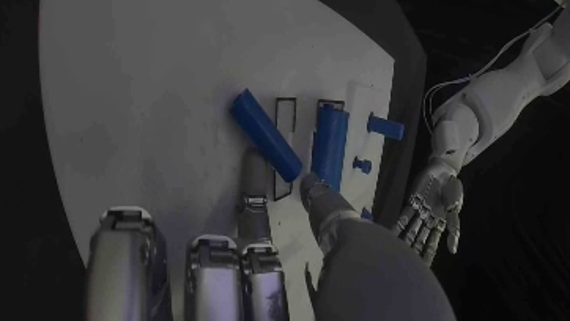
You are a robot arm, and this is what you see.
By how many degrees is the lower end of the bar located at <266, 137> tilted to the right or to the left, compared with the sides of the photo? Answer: right by 37 degrees
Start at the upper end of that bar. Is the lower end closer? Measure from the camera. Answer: no
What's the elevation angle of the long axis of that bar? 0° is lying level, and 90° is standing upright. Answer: 14 degrees
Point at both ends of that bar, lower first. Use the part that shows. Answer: <296, 178> and <235, 97>
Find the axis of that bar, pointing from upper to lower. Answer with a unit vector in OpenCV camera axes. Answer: (0.59, 0.65, 0.48)
